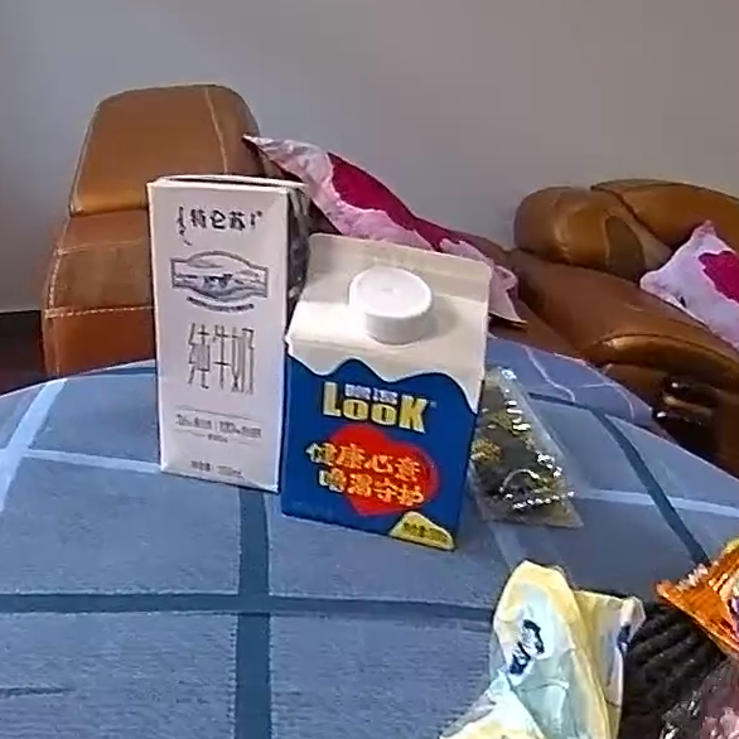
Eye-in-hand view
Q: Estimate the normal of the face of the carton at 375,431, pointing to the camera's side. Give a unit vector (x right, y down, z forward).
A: (-0.07, 0.27, -0.96)
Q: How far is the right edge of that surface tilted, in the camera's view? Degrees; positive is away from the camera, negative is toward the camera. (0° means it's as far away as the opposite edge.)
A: -4
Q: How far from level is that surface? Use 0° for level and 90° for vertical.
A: 89 degrees
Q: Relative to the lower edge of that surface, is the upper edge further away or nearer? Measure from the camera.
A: Nearer
